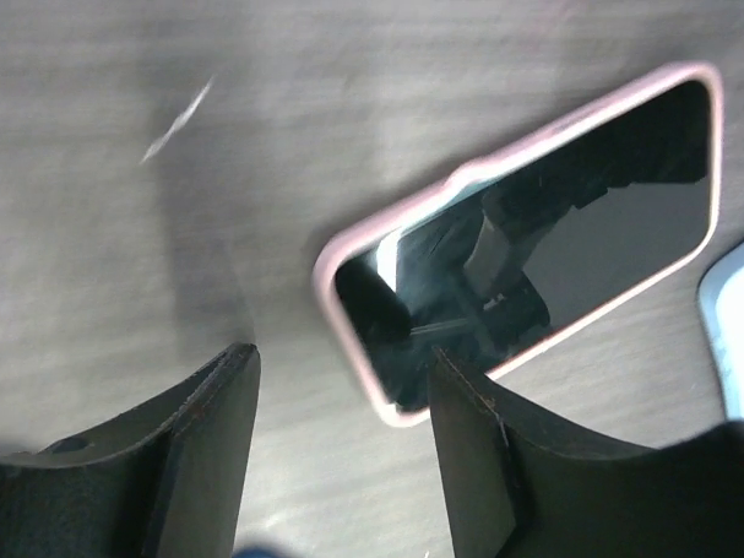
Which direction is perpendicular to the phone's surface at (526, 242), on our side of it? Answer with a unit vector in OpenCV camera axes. [0.35, 0.34, -0.87]
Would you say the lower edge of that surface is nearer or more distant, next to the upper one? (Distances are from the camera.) More distant
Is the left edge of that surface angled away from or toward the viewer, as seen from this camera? Toward the viewer
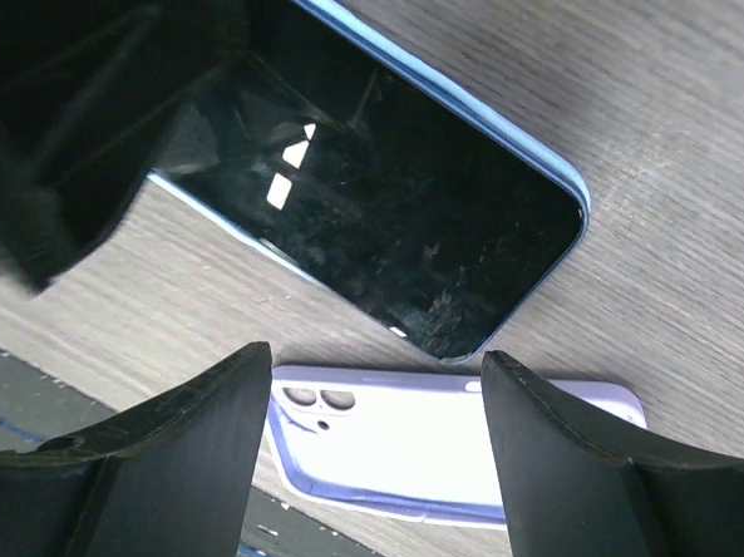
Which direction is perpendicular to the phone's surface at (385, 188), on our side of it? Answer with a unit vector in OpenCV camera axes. [-0.27, 0.47, -0.84]
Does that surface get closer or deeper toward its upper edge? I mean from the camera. Closer
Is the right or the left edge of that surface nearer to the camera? The right edge
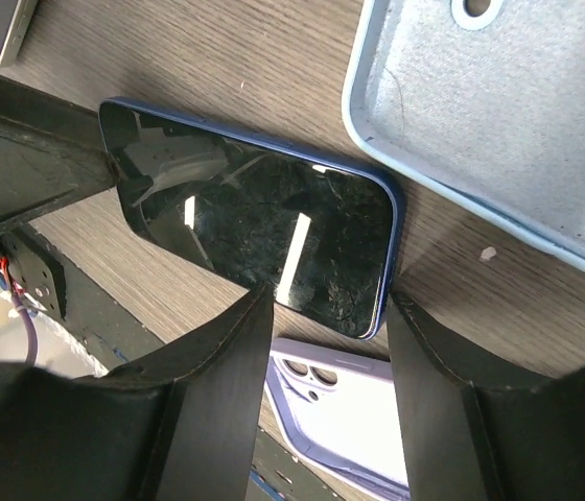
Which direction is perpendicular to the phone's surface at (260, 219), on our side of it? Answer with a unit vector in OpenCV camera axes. [-0.58, 0.42, -0.70]
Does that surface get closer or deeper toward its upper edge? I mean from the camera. Closer
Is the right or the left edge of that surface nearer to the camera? The right edge
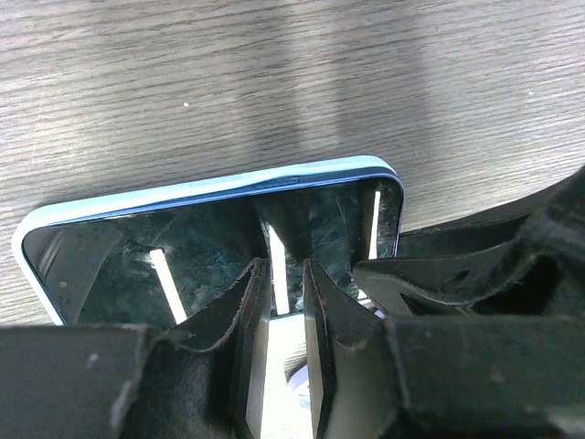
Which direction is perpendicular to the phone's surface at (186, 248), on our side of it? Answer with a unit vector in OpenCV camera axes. [0.17, 0.52, -0.84]
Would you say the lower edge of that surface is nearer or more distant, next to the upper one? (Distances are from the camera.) More distant
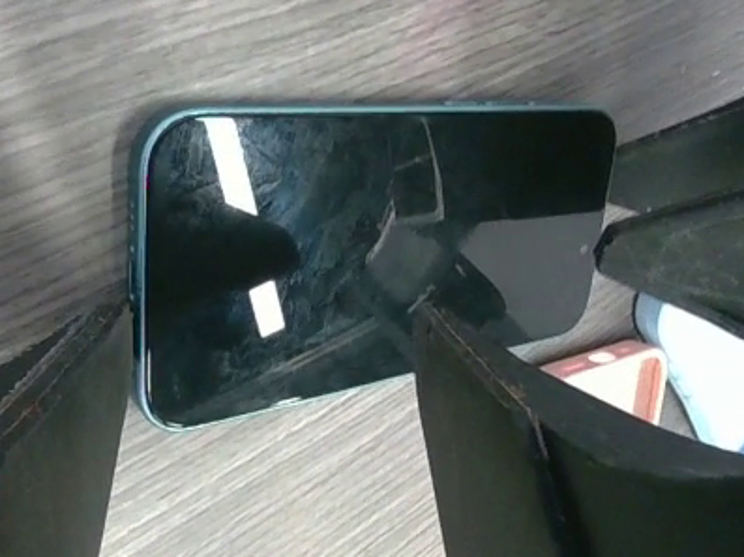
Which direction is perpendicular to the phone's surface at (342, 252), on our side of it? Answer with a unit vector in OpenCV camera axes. [0.60, 0.33, -0.73]
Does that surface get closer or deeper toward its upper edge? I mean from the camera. Closer
